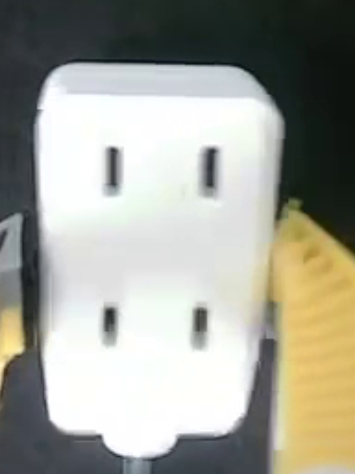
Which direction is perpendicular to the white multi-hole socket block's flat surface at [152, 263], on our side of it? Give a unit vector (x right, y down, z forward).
[-0.06, 0.42, -0.90]

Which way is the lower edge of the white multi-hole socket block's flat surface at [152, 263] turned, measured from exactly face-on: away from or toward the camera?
away from the camera

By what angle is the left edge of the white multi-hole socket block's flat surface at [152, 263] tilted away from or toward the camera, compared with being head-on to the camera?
away from the camera by 6 degrees

